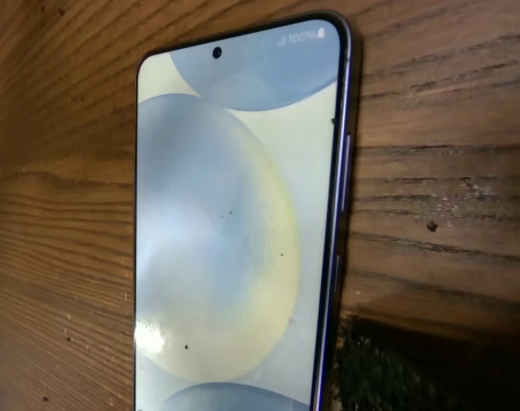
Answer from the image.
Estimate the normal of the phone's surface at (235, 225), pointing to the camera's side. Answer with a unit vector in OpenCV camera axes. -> x=-0.50, y=0.09, z=-0.86
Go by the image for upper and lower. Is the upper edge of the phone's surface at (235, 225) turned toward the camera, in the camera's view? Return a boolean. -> True
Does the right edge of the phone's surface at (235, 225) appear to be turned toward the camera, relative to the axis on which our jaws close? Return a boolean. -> True
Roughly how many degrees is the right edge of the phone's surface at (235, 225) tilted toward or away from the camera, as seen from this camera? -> Toward by 34°.
